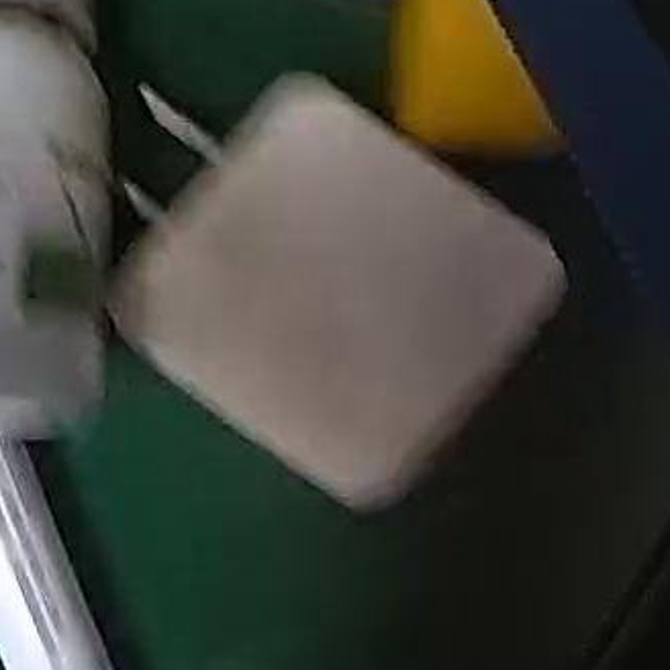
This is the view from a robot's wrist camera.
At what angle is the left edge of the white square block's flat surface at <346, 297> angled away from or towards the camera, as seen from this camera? 7° towards
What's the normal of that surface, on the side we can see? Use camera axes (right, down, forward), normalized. (0.12, 0.09, -0.99)
